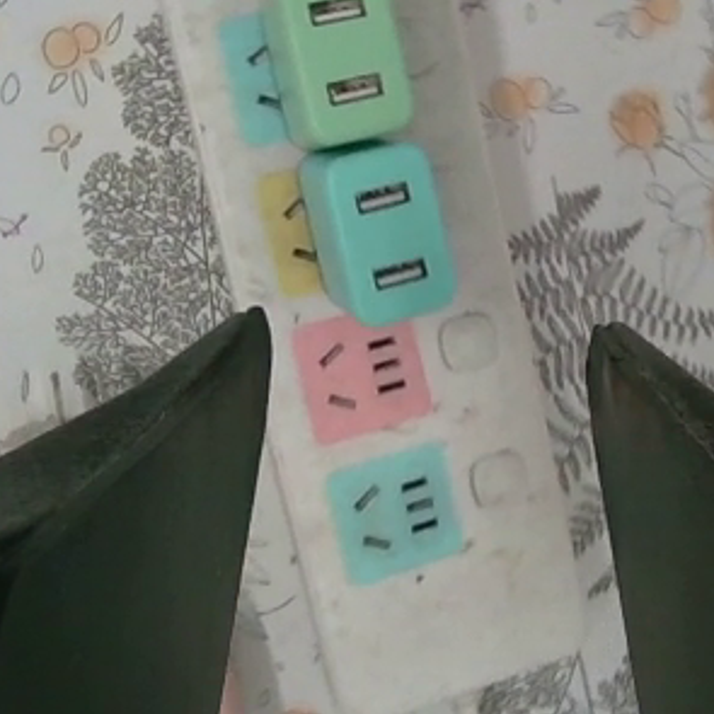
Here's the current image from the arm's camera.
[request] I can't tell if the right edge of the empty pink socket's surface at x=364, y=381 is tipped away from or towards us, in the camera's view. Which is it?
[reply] away
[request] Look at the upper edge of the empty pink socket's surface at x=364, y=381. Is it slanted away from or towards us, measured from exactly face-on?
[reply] towards
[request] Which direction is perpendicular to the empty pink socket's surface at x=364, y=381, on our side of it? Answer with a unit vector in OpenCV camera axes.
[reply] (0.16, 0.20, -0.97)
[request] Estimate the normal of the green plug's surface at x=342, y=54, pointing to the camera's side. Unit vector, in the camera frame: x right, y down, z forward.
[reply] (0.17, 0.21, -0.96)
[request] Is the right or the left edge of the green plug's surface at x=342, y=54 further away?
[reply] the right edge
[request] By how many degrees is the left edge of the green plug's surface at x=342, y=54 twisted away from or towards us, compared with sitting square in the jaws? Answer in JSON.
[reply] {"direction": "towards", "degrees": 15}
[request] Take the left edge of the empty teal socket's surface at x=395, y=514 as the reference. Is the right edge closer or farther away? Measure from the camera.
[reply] farther away
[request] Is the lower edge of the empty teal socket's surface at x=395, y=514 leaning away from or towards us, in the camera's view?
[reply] away
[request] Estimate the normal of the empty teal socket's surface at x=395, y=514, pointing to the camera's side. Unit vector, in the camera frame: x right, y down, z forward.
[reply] (0.16, 0.20, -0.97)
